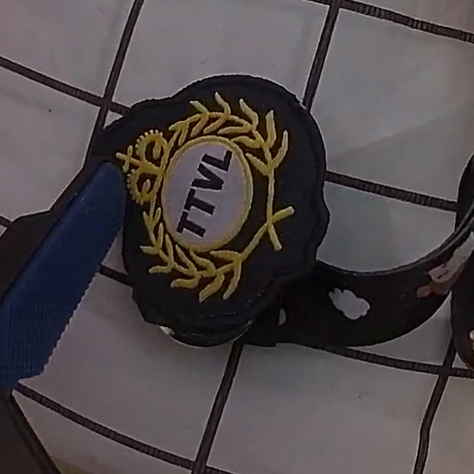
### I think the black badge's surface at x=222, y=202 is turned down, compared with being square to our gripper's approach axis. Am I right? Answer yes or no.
No

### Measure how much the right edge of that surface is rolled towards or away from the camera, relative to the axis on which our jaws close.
Towards by 10 degrees

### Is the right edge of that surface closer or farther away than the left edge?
Closer

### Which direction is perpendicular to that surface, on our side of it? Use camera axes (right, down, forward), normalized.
x=-0.34, y=0.05, z=-0.94

